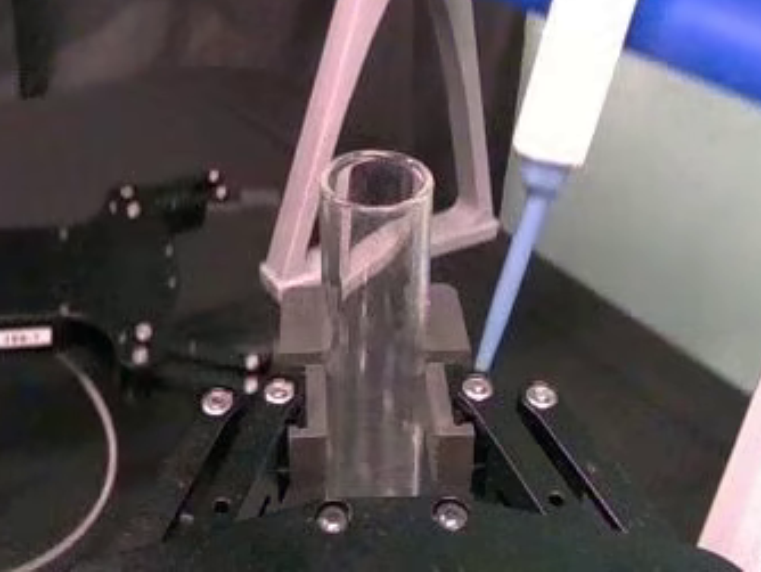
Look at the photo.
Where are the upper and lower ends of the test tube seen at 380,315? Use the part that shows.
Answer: 385,151 and 374,498
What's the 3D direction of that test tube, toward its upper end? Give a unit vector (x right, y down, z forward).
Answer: x=0.04, y=-0.89, z=-0.46
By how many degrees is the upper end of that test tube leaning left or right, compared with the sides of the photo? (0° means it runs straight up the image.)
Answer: Right by 2 degrees.
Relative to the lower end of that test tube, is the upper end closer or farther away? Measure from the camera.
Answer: Closer.
